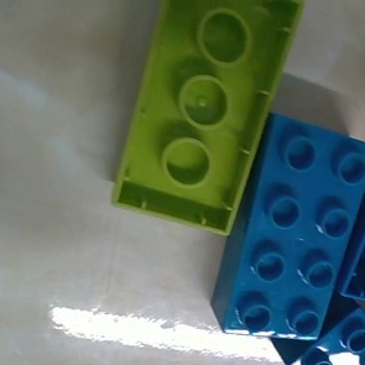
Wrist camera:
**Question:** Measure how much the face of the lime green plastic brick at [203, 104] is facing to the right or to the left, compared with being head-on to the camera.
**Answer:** Right by 11 degrees.

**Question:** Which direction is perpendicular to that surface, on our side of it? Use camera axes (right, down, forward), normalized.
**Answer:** (0.15, 0.21, -0.97)

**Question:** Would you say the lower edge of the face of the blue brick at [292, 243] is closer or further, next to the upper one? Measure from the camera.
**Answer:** Further.

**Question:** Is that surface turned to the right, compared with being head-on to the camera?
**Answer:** Yes.

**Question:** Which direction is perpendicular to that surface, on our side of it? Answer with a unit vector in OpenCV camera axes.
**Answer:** (0.11, 0.18, -0.98)

